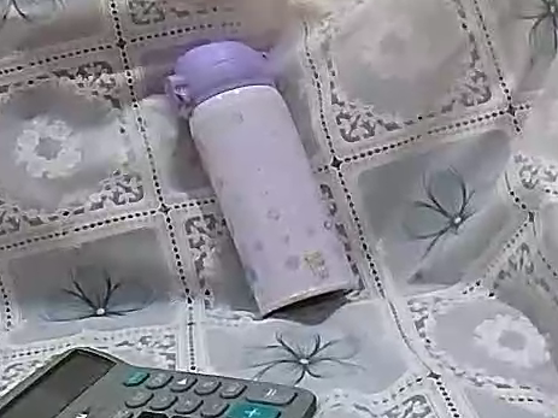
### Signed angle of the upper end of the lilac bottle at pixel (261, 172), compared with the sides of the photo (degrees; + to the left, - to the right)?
20

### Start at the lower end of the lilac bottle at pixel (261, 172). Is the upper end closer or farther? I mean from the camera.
farther

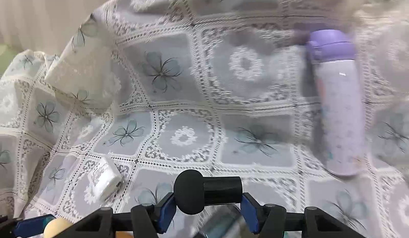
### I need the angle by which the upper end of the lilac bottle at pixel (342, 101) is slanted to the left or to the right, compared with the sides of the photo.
7° left

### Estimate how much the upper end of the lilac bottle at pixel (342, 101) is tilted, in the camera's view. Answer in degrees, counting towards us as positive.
7

